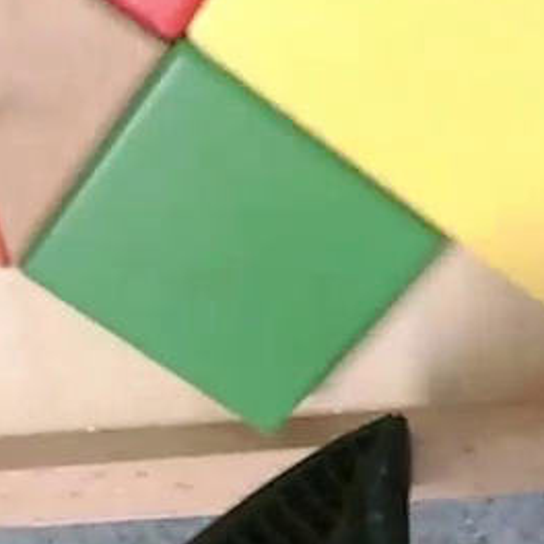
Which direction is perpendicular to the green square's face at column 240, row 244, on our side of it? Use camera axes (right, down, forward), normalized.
(-0.21, 0.42, -0.88)
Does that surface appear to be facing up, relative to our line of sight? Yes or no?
No.
